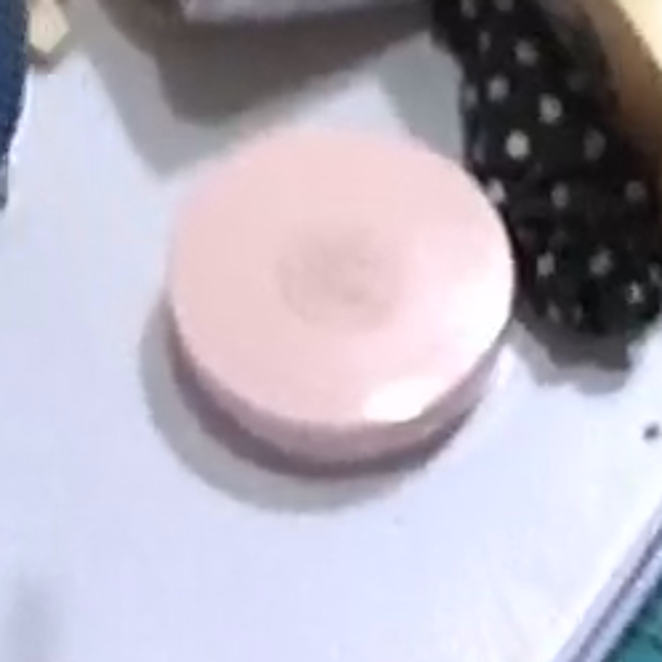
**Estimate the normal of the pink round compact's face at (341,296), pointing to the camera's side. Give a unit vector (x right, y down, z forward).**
x=-0.06, y=-0.32, z=-0.95

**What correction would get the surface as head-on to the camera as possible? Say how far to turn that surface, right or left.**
Turn it right by 3°.

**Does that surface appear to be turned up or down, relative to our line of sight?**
Up.

